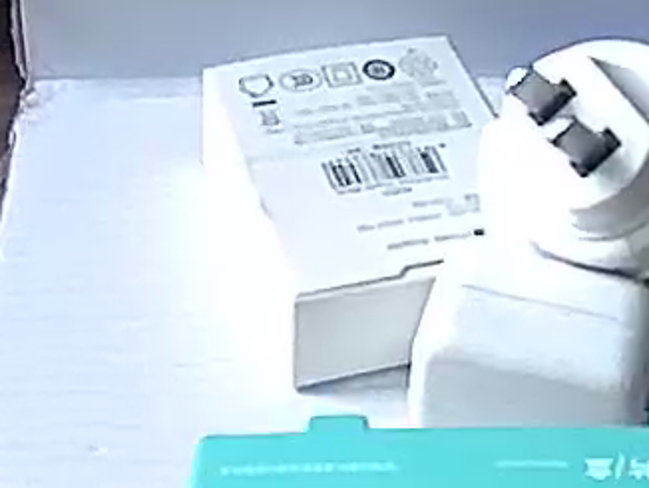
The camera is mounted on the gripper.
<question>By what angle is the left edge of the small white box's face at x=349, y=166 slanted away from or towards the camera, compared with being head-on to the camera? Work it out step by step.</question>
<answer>Normal (right, down, forward): (0.02, -0.74, -0.68)
Result: Towards by 3°.</answer>
